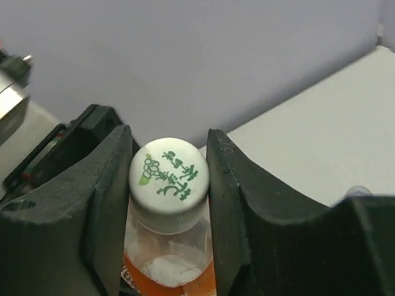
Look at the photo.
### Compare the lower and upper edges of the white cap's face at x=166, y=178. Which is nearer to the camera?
The lower edge

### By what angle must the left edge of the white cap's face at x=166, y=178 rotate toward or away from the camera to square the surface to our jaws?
Turn it toward the camera by 3 deg

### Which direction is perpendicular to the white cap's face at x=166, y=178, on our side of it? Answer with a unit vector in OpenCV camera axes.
(0.01, -0.33, -0.94)

